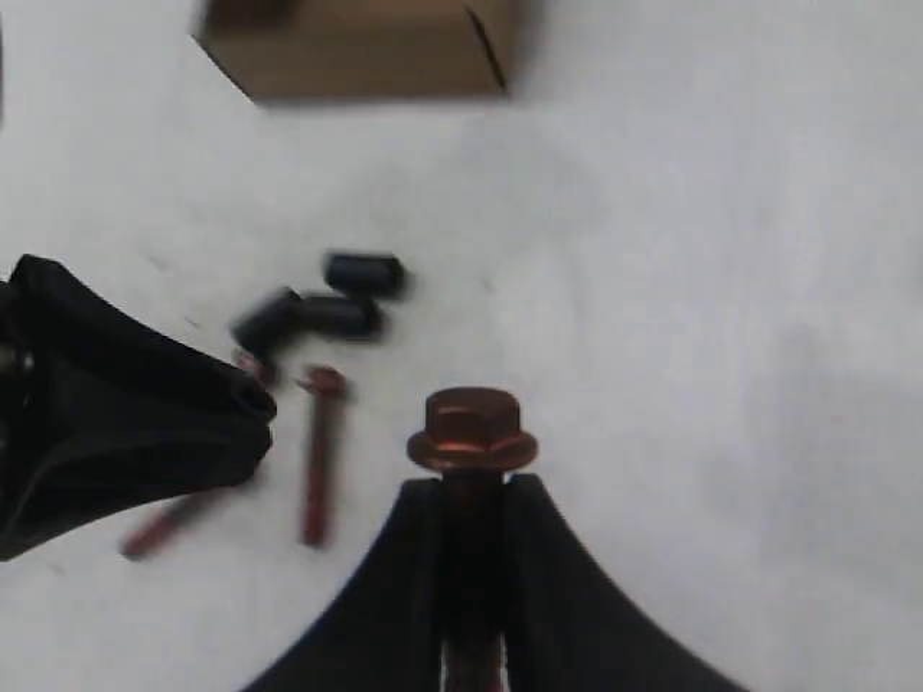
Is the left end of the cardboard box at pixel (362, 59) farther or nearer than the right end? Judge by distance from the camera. Farther.
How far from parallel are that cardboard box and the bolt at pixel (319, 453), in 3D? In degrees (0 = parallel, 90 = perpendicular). 81 deg.
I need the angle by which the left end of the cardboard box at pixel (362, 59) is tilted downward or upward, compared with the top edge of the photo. 1 deg down.
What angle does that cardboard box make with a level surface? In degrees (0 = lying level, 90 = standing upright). 3 deg.
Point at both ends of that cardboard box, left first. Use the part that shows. (202, 61) and (513, 56)
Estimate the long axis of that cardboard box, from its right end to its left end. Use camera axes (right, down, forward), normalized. (-0.95, -0.09, 0.29)
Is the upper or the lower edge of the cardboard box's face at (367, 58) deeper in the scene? Lower.
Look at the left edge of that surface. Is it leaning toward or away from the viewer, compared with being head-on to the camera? Away.
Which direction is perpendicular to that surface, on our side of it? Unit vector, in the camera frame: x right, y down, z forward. (-0.17, 0.93, -0.31)
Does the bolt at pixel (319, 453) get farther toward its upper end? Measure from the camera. Yes.
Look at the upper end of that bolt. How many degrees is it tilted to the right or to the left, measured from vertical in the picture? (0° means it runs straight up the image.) 5 deg right.
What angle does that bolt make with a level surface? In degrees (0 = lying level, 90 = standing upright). 2 deg.
